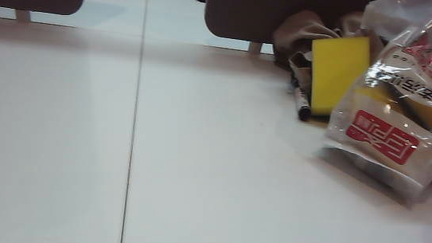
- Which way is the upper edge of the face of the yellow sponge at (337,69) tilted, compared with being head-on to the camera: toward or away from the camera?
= away from the camera
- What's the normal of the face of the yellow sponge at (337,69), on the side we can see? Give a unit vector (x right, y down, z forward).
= x=-0.16, y=-0.39, z=-0.91
